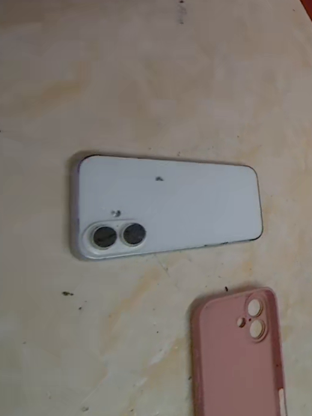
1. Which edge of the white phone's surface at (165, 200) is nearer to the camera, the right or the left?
left
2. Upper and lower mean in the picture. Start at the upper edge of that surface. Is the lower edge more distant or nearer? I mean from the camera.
nearer
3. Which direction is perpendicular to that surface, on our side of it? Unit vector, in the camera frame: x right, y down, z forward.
x=0.55, y=-0.24, z=-0.80
